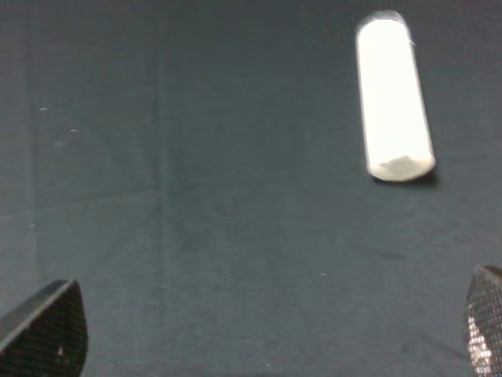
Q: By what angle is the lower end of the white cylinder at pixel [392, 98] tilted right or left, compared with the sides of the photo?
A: Right by 9°.
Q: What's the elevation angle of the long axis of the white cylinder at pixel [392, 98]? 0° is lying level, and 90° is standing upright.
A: 2°.
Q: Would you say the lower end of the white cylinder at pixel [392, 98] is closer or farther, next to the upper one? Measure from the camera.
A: Closer.
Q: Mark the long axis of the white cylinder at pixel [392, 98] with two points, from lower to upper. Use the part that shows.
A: [404, 181] and [379, 11]
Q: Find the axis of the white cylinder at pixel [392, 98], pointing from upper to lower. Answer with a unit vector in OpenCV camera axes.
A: (-0.01, 0.89, -0.46)
